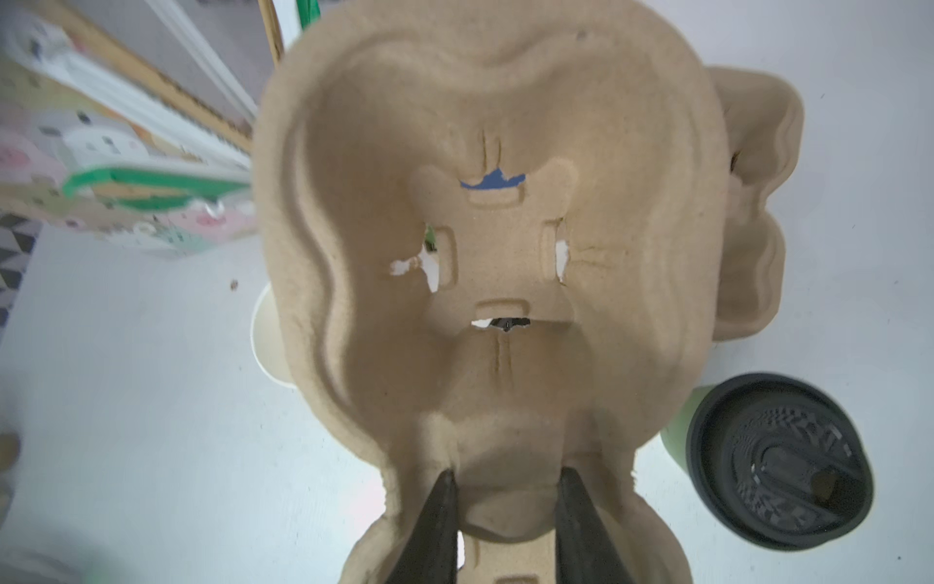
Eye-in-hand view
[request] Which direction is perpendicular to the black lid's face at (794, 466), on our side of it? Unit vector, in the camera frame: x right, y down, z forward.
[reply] (-0.03, -0.23, -0.97)
